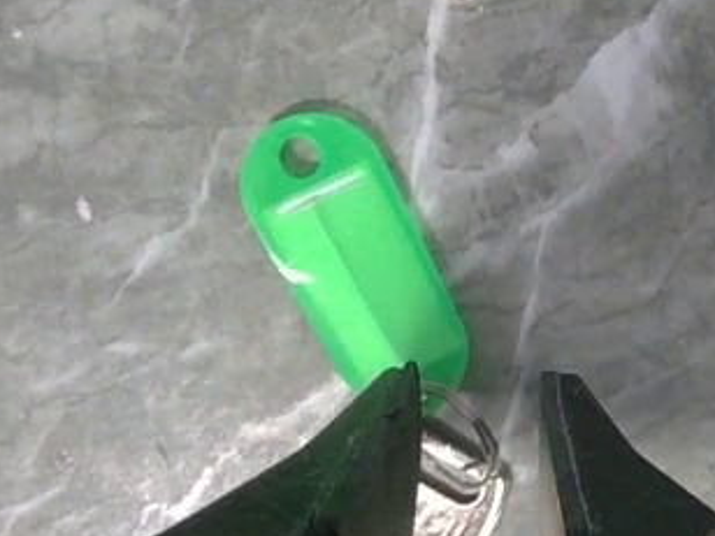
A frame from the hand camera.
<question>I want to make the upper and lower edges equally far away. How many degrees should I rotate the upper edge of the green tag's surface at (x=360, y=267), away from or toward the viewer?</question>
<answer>Turn it 16 degrees away from the viewer.</answer>
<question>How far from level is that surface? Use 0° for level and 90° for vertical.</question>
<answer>3 degrees.</answer>
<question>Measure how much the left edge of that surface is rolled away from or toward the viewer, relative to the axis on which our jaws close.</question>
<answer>3 degrees away.</answer>
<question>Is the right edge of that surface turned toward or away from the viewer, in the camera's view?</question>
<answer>Toward.</answer>
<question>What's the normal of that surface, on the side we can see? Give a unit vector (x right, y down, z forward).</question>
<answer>[-0.22, 0.27, -0.94]</answer>
